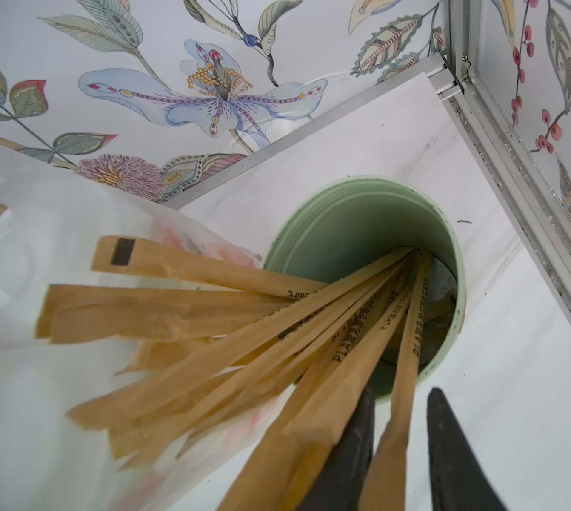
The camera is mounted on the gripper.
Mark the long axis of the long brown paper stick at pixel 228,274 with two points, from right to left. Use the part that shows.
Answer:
323,294 and 95,248
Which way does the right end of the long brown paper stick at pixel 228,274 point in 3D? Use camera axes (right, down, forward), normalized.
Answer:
x=0.88, y=0.25, z=0.41
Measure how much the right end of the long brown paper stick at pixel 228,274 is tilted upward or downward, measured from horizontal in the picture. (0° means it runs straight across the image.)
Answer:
Downward by 11 degrees.
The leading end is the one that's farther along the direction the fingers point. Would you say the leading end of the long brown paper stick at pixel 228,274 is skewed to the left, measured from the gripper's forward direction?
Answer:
No.
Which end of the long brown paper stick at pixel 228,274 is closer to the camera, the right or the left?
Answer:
The left end.
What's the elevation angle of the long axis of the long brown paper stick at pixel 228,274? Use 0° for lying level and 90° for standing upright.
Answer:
60 degrees.
